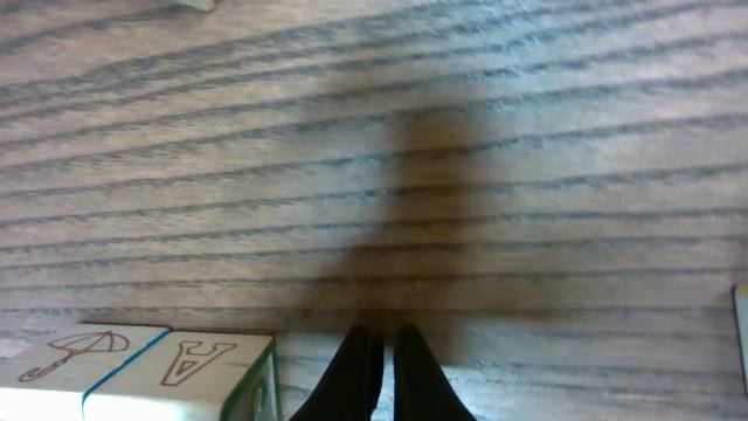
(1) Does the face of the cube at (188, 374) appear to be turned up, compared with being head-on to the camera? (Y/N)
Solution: Y
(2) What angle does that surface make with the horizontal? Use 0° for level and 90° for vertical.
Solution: 89 deg
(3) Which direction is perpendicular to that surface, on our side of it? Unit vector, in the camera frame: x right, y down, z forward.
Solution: x=-0.01, y=-0.98, z=-0.20
